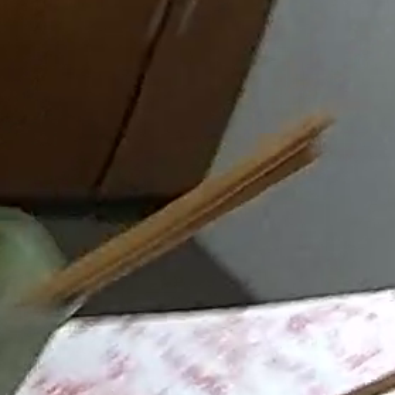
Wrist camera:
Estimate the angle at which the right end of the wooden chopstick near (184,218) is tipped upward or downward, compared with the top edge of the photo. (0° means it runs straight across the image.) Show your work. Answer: Ends: right (332,119); left (28,308)
Result: 32 degrees up
